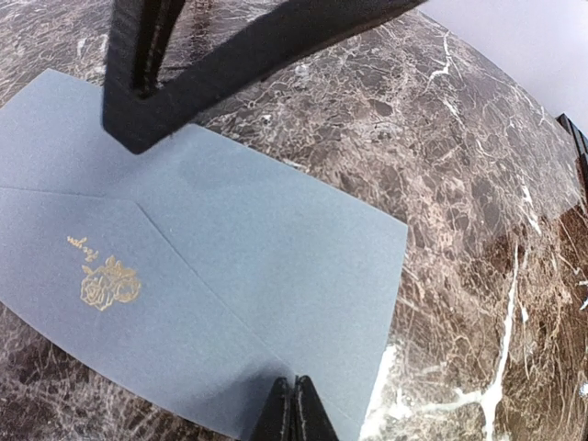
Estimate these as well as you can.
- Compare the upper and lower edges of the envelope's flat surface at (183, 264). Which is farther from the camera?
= the upper edge
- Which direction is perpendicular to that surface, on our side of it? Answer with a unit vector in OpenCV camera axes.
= (0.27, -0.46, -0.85)
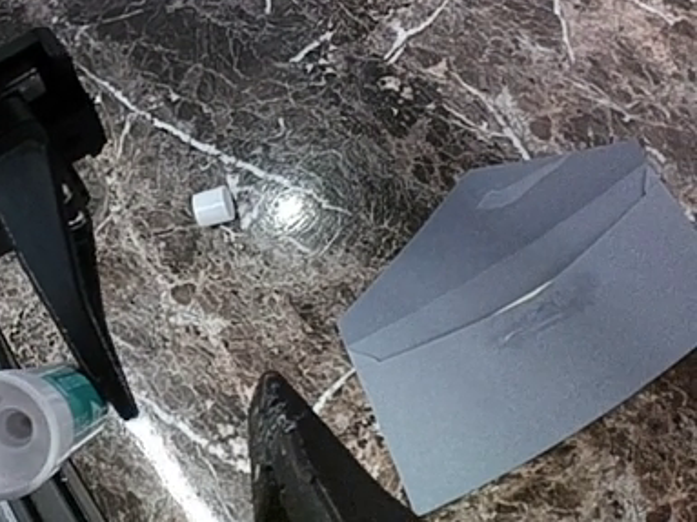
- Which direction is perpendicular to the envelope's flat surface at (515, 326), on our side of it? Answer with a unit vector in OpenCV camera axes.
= (-0.12, -0.30, -0.95)
